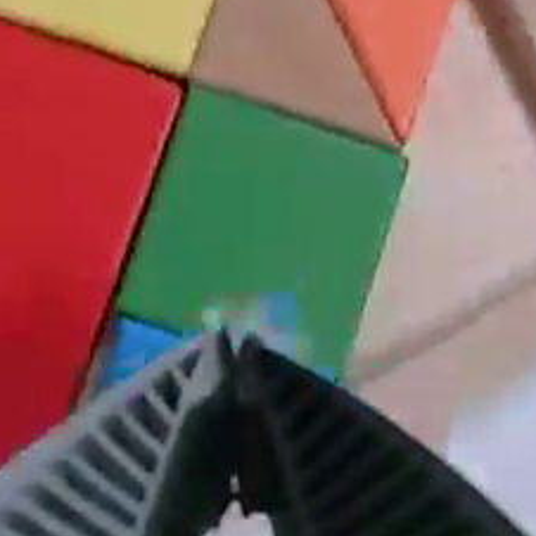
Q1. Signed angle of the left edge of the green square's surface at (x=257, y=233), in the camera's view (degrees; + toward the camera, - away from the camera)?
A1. 2

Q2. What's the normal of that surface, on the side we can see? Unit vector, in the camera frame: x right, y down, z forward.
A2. (0.05, 0.02, -1.00)

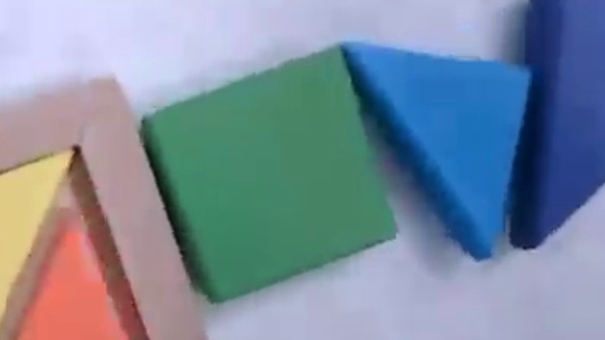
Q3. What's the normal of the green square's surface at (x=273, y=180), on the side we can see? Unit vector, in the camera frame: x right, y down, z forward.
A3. (0.31, 0.05, -0.95)

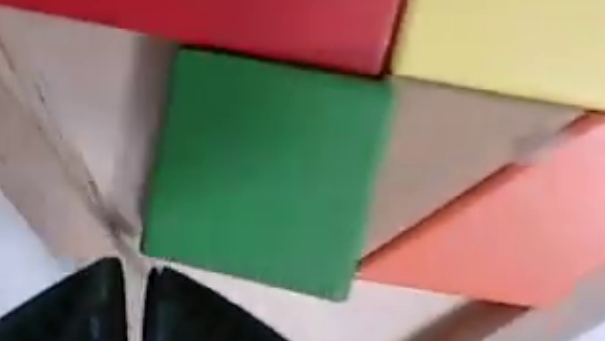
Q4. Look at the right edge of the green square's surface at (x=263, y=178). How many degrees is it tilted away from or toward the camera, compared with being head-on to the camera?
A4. 1 degree away.

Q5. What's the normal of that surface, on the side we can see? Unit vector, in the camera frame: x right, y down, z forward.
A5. (0.06, 0.23, -0.97)

